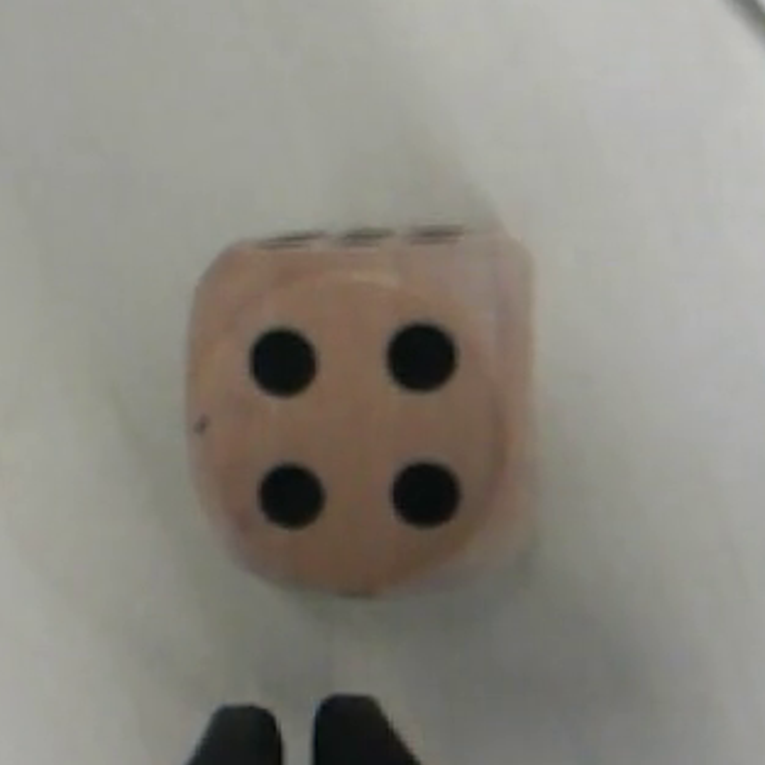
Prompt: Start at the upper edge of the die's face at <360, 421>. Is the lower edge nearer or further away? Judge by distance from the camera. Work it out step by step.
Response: Normal (right, down, forward): [-0.10, 0.13, -0.99]
Result: Further away.

